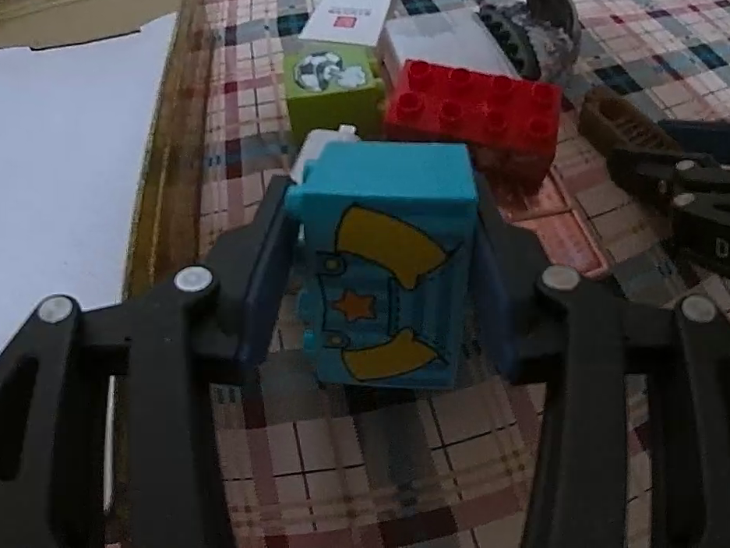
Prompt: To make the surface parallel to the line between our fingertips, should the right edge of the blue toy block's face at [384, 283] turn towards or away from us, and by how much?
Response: Turn it away from us by 6°.

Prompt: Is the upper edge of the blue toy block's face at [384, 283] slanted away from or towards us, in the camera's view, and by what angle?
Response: Towards by 37°.

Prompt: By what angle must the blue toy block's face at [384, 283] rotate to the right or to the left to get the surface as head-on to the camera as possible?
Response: Turn it right by 5°.

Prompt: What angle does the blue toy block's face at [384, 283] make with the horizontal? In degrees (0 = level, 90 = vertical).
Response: 64°.

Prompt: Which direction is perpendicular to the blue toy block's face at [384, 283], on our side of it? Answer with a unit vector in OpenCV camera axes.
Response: [-0.11, 0.59, -0.80]

